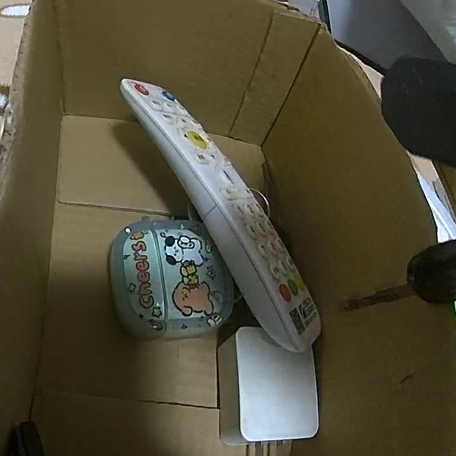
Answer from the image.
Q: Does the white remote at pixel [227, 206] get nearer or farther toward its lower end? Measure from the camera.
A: nearer
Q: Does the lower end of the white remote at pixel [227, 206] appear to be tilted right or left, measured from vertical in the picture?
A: right
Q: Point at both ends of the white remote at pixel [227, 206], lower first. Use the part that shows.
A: [302, 352] and [126, 76]
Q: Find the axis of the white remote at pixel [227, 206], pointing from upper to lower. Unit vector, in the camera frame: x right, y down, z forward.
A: [0.52, 0.84, -0.17]
